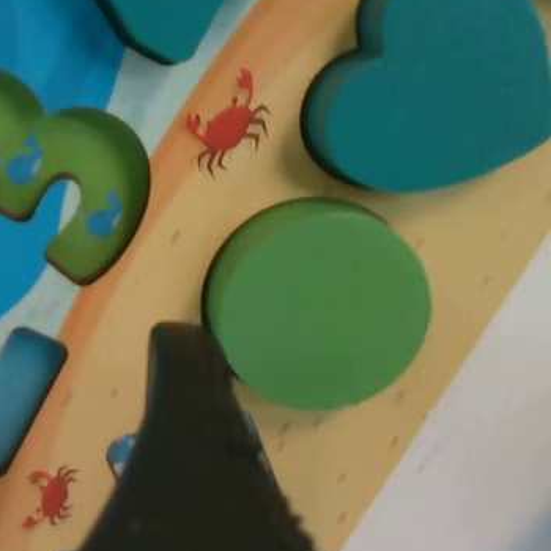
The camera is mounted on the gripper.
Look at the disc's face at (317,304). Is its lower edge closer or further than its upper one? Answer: further
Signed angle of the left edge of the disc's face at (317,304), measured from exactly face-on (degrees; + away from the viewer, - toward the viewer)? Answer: -16
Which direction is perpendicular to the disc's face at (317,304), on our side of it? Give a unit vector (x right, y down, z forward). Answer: (0.22, 0.33, -0.92)
